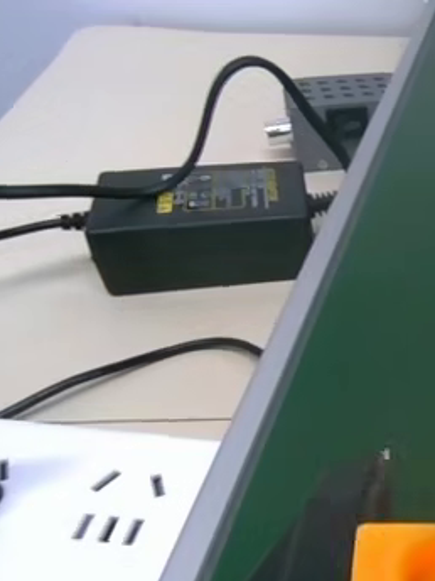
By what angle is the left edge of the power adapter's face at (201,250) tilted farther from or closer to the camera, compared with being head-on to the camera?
4° farther
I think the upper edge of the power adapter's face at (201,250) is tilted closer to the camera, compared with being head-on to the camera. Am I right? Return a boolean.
true
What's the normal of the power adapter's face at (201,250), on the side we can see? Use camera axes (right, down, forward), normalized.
[-0.04, 0.54, -0.84]
